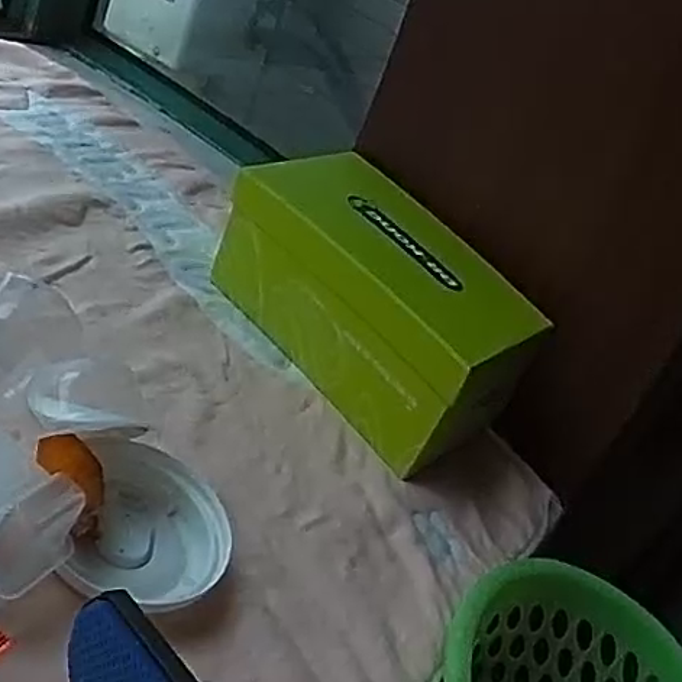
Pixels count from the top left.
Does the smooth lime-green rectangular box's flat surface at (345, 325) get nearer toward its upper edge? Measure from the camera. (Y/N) Y
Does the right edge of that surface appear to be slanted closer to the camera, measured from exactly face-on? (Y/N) Y
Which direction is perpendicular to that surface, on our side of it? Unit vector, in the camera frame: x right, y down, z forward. [-0.59, 0.19, -0.78]
